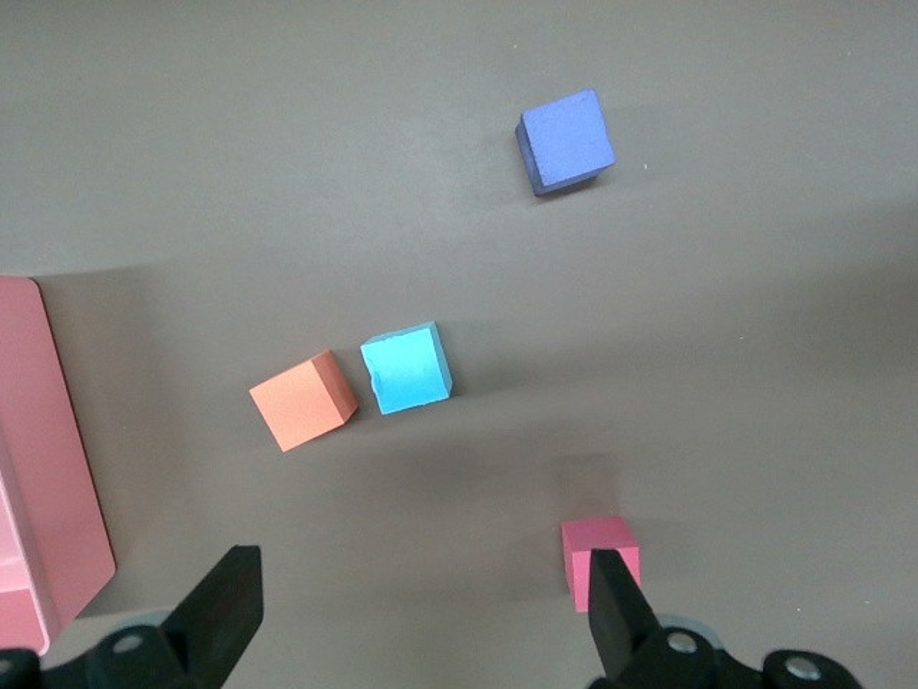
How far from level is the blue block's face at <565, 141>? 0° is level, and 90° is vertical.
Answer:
4°
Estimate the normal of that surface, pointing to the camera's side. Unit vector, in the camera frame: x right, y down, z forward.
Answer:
x=-0.04, y=0.21, z=-0.98
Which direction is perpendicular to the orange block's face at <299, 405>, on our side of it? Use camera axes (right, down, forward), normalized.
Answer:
x=0.01, y=0.15, z=-0.99
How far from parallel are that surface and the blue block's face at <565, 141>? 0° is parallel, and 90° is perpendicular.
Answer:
5°
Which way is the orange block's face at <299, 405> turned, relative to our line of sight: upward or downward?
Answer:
downward
